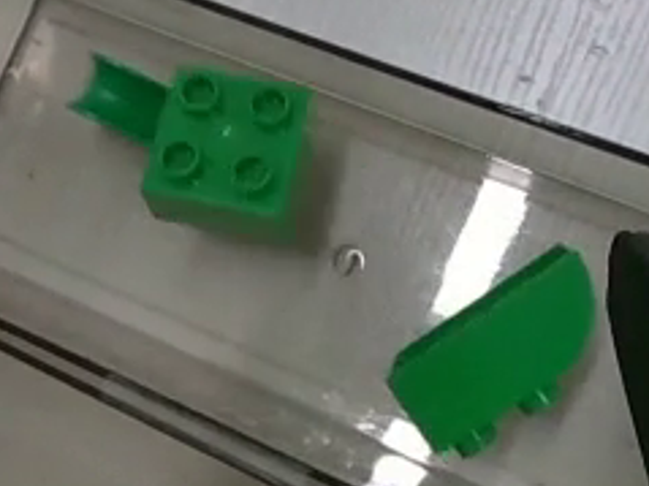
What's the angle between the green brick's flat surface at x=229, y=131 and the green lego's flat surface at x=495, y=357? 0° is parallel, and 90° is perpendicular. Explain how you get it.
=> Normal (right, down, forward): [-0.18, -0.05, -0.98]
Other normal: [-0.15, -0.02, -0.99]
Result: 3 degrees
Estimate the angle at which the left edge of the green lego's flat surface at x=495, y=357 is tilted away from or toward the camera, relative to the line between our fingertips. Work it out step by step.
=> Normal (right, down, forward): [-0.15, -0.02, -0.99]
Line between the fingertips: [1.00, -0.01, -0.01]
Result: Away by 8 degrees
